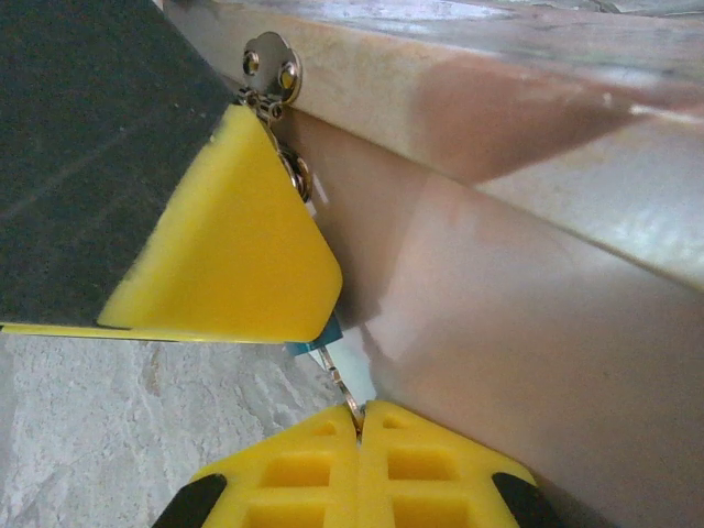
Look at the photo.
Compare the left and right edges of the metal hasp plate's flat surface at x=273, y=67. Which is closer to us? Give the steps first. Normal (right, down, forward): (-0.73, 0.19, -0.65)
Result: The right edge
